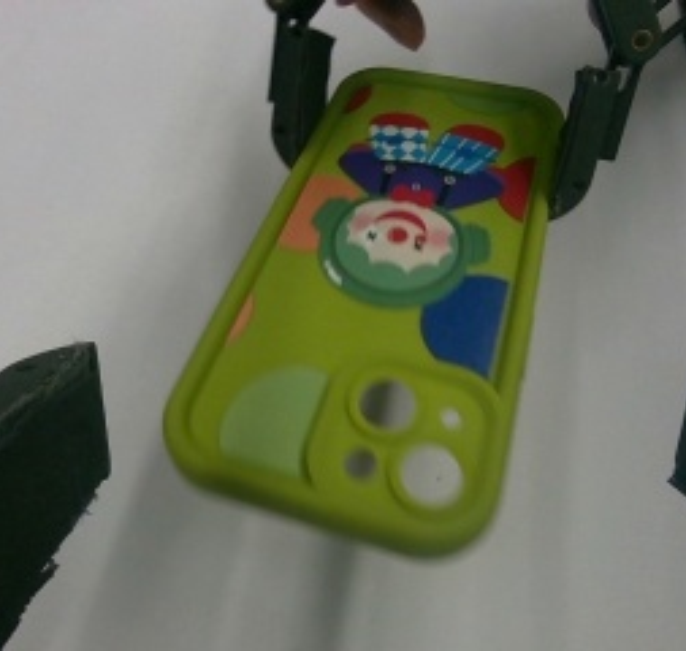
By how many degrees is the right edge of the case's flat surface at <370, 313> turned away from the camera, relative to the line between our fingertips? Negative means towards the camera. -2
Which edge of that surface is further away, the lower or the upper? the upper edge
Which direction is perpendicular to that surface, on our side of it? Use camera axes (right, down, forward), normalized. x=-0.03, y=-0.56, z=-0.83
